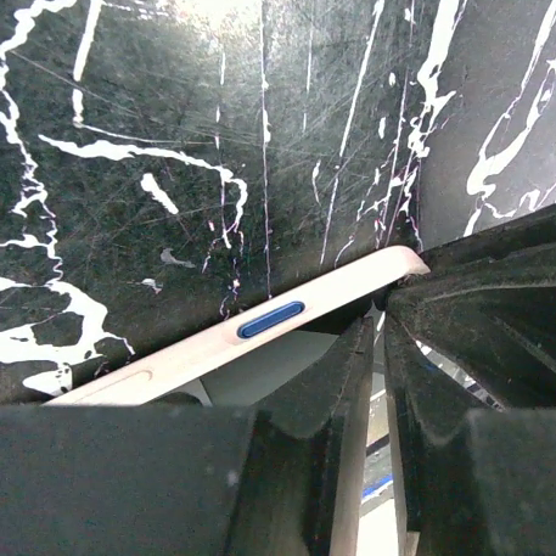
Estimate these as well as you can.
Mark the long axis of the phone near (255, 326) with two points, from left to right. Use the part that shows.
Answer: (55, 421) and (419, 249)
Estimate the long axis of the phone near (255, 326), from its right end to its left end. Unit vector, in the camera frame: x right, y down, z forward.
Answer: x=-0.89, y=0.40, z=-0.21
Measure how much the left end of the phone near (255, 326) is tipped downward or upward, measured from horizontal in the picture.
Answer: down by 25 deg
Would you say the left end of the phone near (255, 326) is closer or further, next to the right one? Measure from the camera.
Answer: closer
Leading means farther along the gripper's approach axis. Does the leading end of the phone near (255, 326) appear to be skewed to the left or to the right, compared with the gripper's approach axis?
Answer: right
